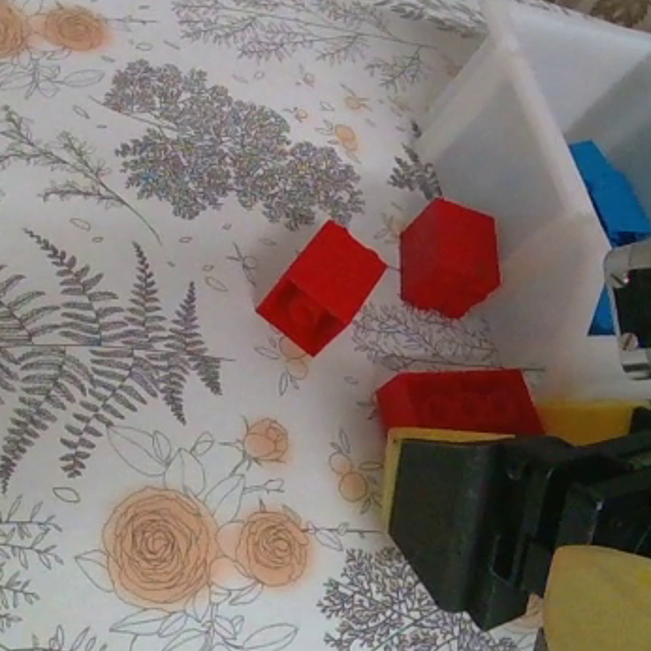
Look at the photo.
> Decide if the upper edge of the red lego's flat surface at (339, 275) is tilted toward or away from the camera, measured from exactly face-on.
Away
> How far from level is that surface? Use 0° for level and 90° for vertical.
0 degrees
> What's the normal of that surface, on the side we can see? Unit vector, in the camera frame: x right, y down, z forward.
[0.44, -0.44, -0.78]
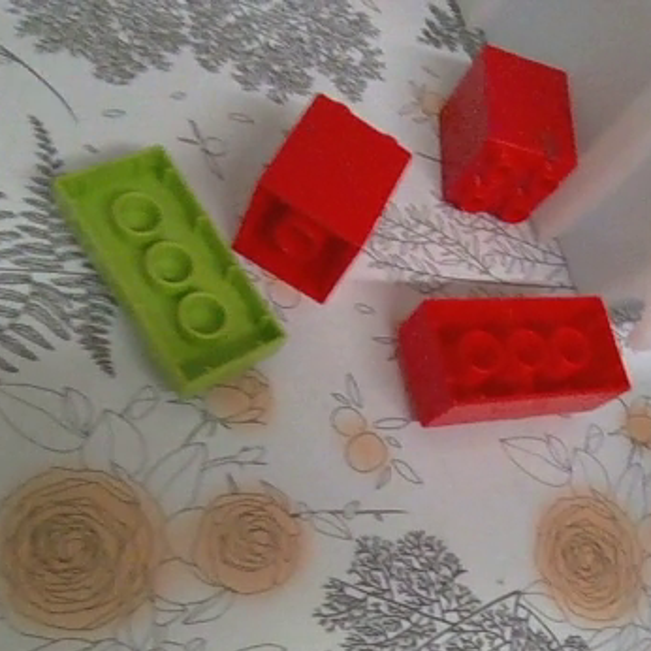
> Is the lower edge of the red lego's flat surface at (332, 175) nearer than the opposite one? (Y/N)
Y
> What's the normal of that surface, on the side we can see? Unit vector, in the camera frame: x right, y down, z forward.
[0.35, -0.44, -0.83]
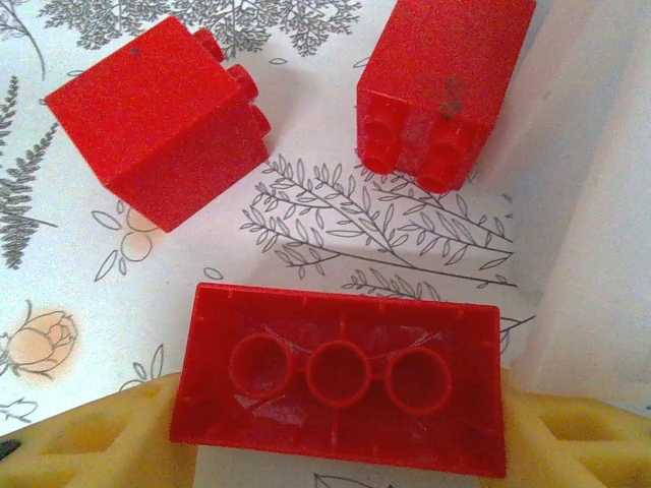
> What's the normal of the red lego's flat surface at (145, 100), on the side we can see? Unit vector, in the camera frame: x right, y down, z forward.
[-0.06, -0.30, -0.95]
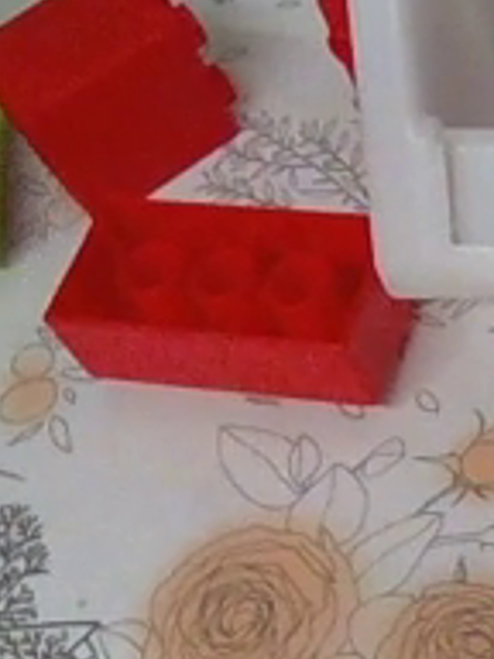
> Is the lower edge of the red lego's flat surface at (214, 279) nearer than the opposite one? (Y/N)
Y
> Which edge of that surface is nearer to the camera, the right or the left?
Right
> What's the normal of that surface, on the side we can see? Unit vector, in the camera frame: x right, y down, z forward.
[-0.38, -0.55, -0.74]
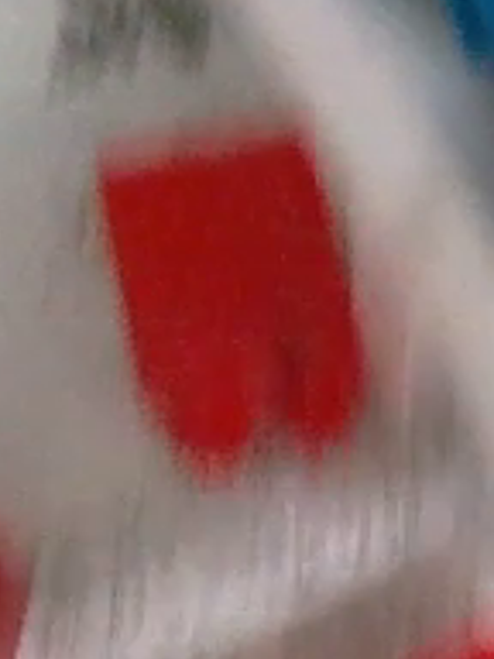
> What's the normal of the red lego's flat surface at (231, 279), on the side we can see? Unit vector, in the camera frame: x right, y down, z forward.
[-0.09, -0.26, -0.96]
